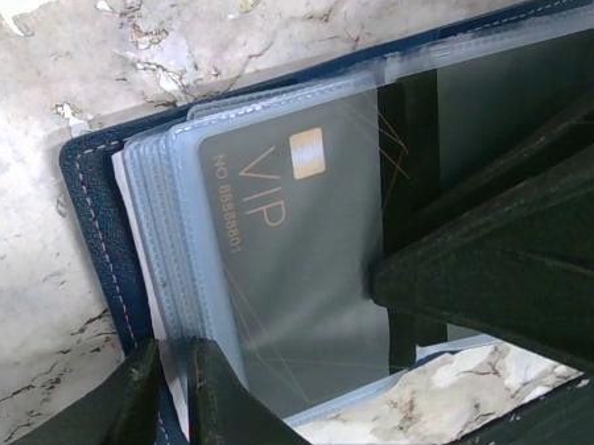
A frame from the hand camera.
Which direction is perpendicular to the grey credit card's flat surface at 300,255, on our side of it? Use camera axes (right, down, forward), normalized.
(0.48, 0.28, -0.83)
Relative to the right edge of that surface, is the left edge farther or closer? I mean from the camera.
Closer.
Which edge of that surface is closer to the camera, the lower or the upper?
Upper.
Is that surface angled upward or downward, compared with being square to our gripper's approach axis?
Up.
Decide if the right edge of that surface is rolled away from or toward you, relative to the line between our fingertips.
Away.
